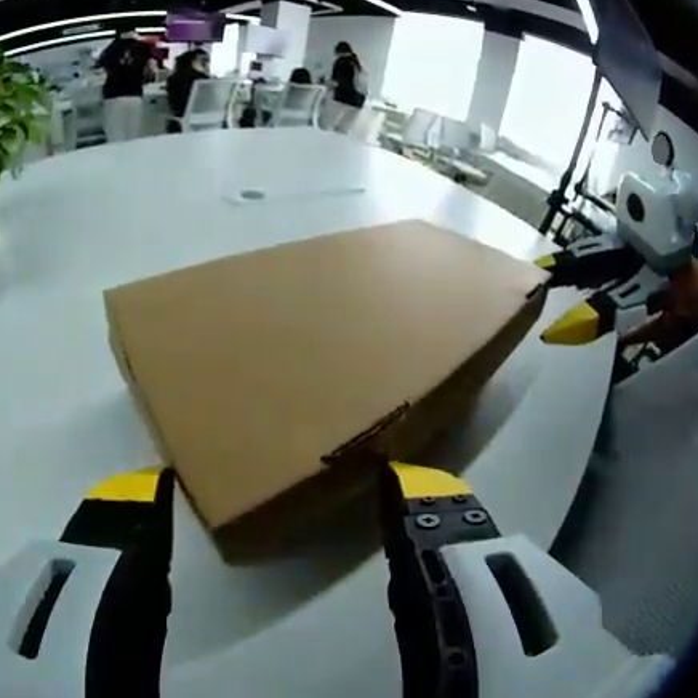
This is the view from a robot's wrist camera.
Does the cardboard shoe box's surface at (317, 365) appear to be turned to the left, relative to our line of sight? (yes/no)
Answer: No.
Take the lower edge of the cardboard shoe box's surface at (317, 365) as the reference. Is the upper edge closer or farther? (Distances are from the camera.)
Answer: Farther.
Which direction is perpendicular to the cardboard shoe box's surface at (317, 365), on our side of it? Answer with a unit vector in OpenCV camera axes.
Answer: (0.16, -0.75, -0.64)
